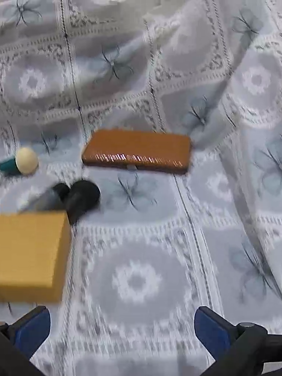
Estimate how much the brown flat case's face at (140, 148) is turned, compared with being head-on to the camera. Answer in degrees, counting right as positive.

-5

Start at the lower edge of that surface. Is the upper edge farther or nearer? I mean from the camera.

Farther.

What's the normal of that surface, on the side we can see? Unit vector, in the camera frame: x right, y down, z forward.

(-0.05, -0.67, -0.74)

